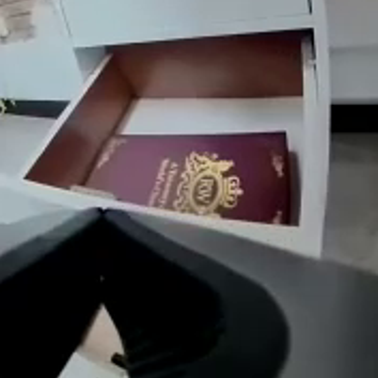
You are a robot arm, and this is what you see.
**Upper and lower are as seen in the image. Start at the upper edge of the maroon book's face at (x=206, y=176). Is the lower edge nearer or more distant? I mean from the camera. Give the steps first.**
Normal (right, down, forward): (-0.21, -0.55, -0.81)
Result: Nearer

